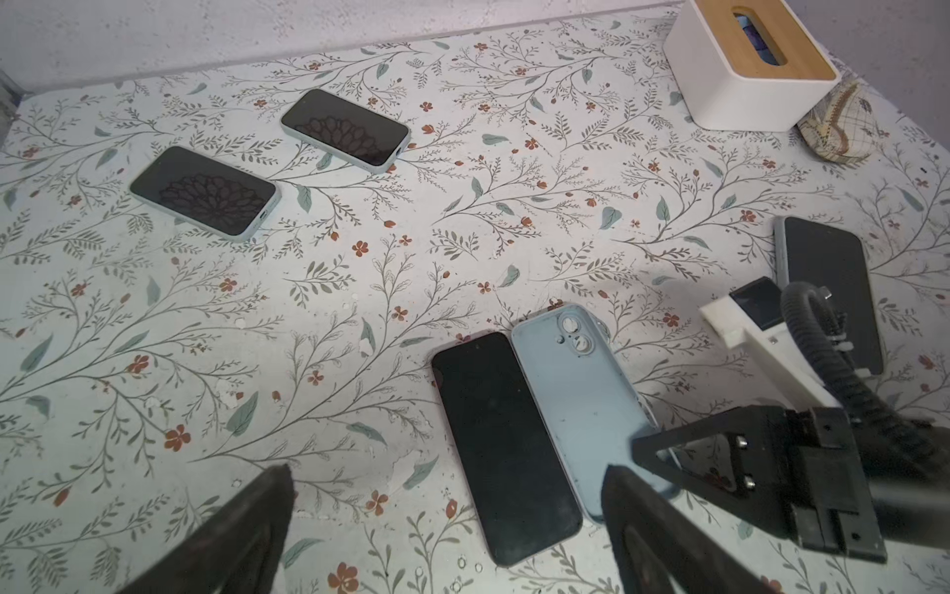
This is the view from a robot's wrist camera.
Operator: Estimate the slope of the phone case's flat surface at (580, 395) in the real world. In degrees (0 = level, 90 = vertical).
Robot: 1 degree.
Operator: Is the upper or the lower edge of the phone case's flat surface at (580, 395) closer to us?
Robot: The lower edge.
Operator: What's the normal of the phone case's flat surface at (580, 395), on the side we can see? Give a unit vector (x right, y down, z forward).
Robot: (0.06, -0.44, -0.90)
